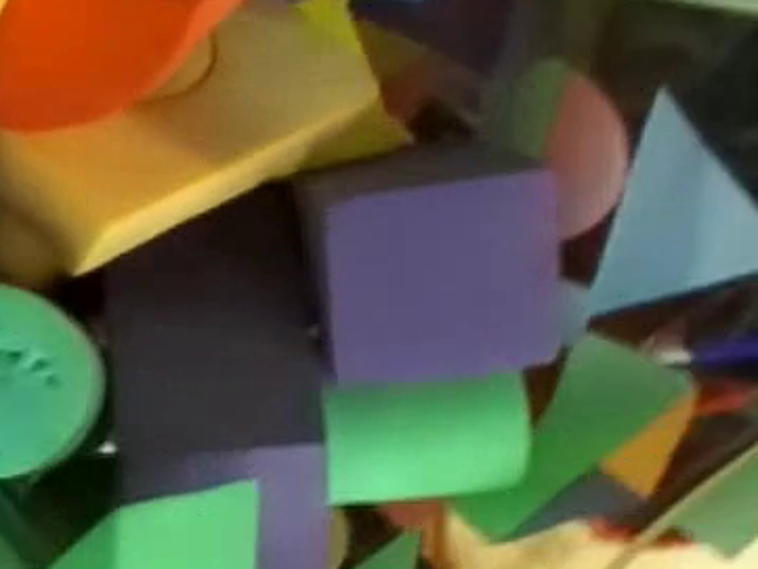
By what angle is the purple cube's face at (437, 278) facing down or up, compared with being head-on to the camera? 6 deg down
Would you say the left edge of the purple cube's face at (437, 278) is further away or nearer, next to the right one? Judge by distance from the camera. nearer
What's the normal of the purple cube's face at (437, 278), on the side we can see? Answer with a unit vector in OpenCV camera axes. x=0.48, y=0.09, z=-0.87
